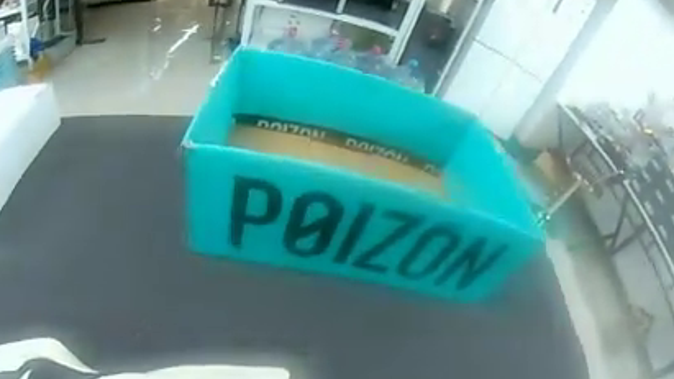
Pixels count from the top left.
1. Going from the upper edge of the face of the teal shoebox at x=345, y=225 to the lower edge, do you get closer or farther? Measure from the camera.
Farther
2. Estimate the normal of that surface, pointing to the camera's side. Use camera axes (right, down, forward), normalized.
(0.01, 0.64, -0.77)
